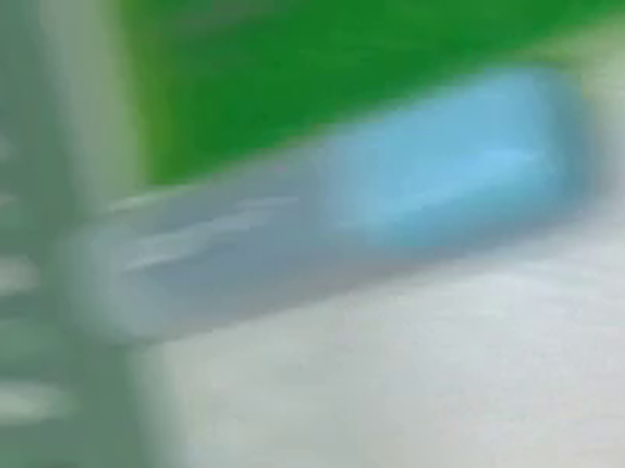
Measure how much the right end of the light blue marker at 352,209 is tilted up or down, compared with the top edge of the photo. up by 20 deg
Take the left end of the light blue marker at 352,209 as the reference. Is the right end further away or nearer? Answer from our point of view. nearer
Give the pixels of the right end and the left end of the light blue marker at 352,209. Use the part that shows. 592,124 and 90,302
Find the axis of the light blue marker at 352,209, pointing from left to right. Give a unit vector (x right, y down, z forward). (0.70, -0.31, -0.64)
